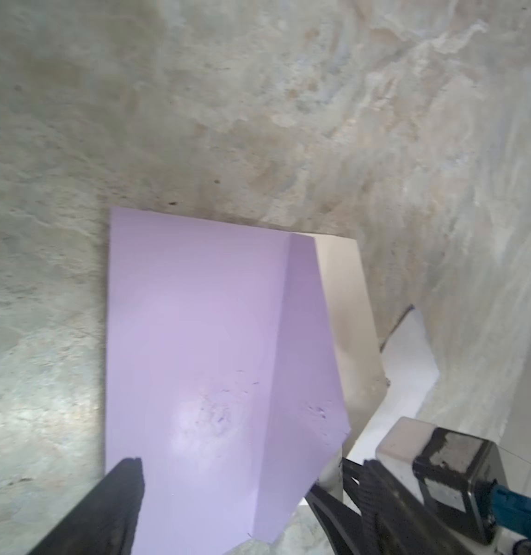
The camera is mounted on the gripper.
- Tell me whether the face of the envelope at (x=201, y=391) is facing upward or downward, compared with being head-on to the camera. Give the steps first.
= Normal (right, down, forward): x=0.58, y=0.19, z=-0.79
Result: Down.
